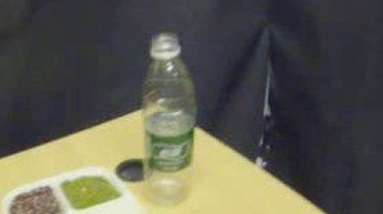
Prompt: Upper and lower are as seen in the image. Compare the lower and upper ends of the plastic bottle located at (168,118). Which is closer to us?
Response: The upper end

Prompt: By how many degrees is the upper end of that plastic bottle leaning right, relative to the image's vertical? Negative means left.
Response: 0

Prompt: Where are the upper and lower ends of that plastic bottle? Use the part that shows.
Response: (163,33) and (165,203)

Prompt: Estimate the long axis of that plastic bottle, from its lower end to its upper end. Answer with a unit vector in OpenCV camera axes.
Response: (0.00, -0.95, -0.31)

